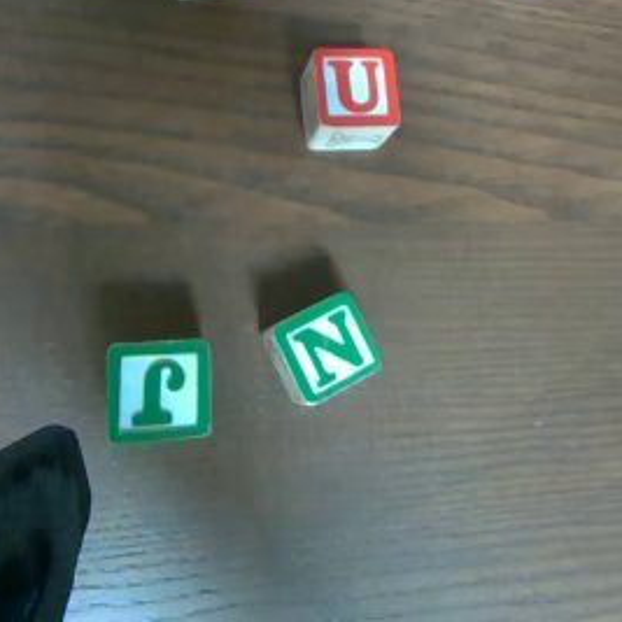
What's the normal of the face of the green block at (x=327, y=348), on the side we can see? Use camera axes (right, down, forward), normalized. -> (0.16, -0.08, -0.98)
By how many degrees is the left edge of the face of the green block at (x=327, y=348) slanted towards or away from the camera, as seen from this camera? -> Towards by 11 deg.
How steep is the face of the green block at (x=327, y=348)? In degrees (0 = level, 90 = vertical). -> 0 deg.
